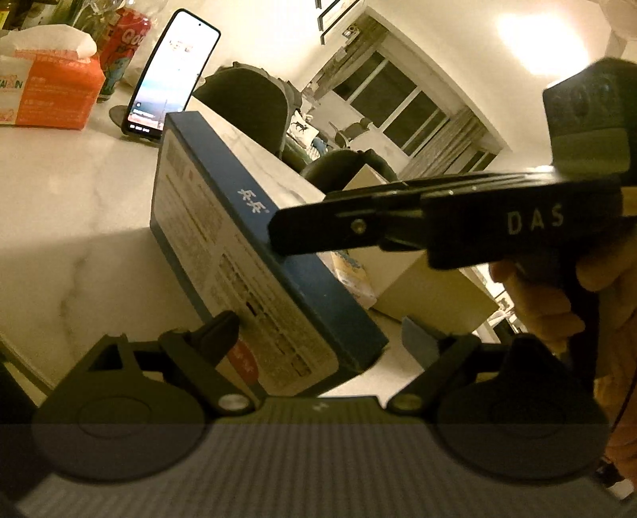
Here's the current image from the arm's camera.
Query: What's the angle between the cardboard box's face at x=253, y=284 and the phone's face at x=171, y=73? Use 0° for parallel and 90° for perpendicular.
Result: 84 deg
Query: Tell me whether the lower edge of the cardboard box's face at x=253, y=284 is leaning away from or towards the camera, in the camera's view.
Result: away from the camera
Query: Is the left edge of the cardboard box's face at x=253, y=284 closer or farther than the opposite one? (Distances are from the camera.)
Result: farther
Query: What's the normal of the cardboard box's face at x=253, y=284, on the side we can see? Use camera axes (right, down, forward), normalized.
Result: x=-0.64, y=0.26, z=-0.73
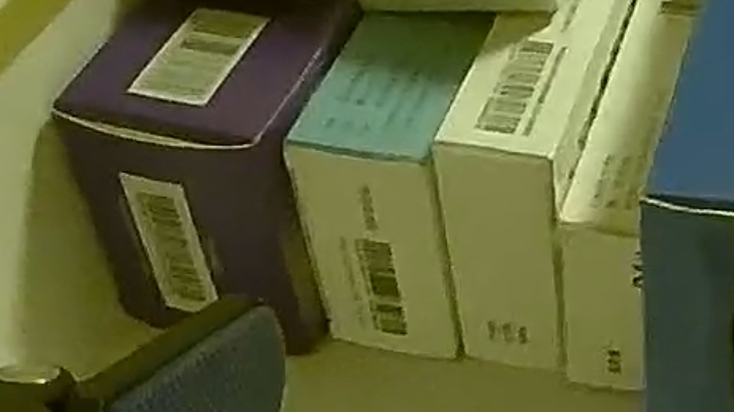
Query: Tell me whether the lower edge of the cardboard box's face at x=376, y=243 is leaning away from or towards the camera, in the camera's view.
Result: away from the camera
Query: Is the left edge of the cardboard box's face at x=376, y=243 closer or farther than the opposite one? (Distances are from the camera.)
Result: farther
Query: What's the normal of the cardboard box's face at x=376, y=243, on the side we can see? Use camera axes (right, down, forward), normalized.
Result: x=-0.32, y=0.67, z=-0.67
